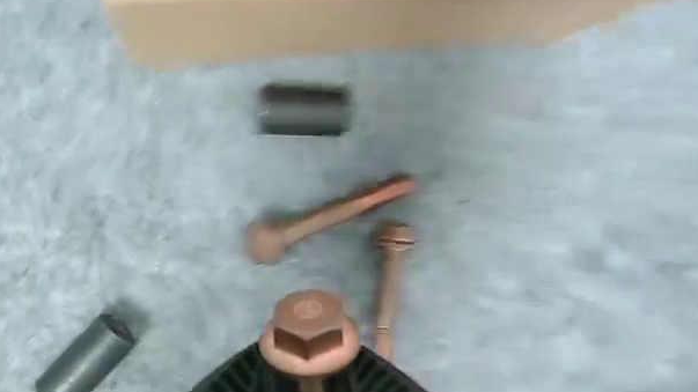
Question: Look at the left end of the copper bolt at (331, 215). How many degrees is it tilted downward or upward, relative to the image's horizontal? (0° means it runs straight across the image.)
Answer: 23° down

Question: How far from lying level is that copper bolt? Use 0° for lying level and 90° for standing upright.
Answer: 7°

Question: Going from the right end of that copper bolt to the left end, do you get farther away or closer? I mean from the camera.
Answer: Closer

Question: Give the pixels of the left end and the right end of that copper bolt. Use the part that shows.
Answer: (248, 250) and (414, 180)

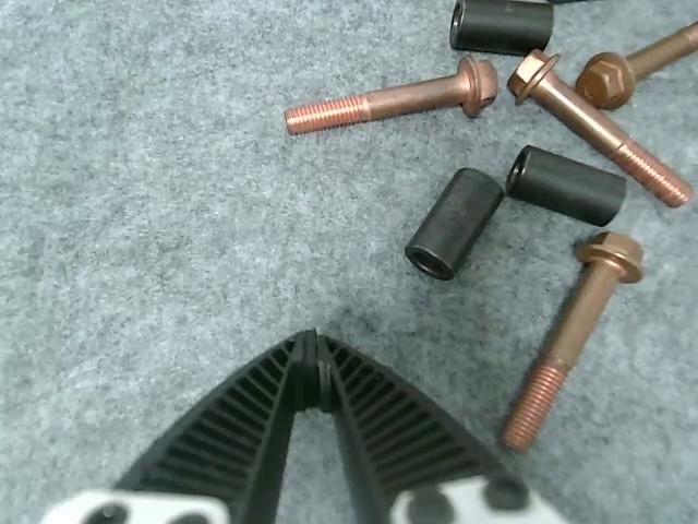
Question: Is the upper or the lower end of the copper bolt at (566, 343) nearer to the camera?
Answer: Lower

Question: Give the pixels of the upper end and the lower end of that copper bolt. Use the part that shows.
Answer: (624, 235) and (509, 448)

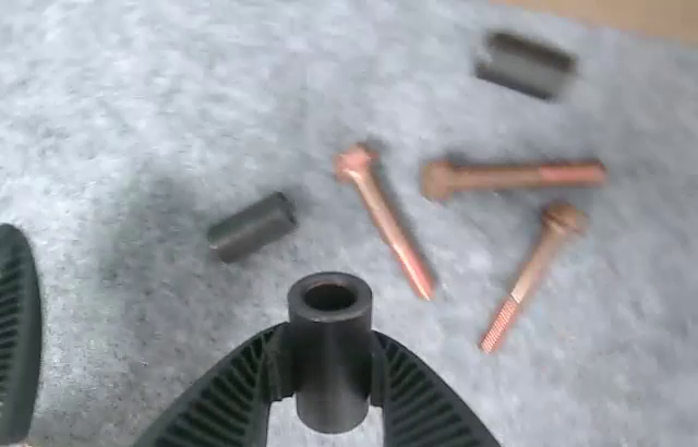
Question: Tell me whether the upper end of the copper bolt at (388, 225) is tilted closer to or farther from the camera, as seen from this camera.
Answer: Closer

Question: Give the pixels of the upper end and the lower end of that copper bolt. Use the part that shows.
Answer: (346, 150) and (431, 298)

